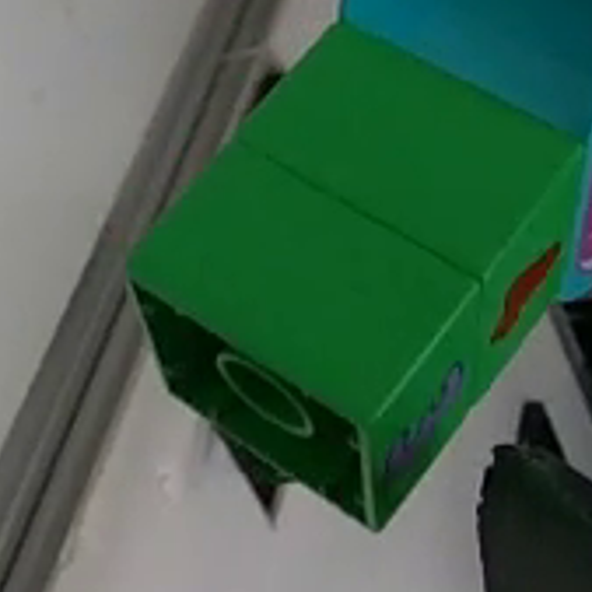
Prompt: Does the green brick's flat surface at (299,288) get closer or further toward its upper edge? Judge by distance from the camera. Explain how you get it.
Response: Normal (right, down, forward): x=-0.08, y=-0.37, z=-0.92
Result: Further

